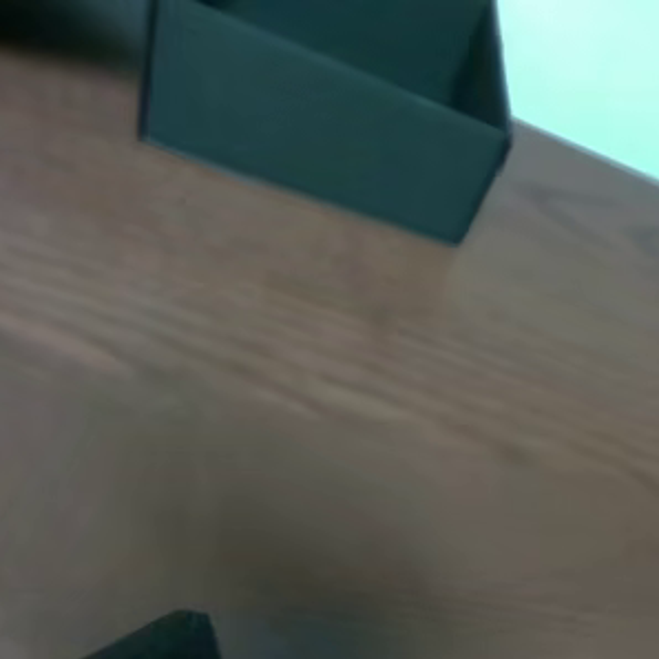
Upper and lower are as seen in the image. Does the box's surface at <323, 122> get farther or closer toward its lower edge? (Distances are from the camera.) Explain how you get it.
Normal (right, down, forward): (-0.10, 0.70, -0.71)
Result: Farther.
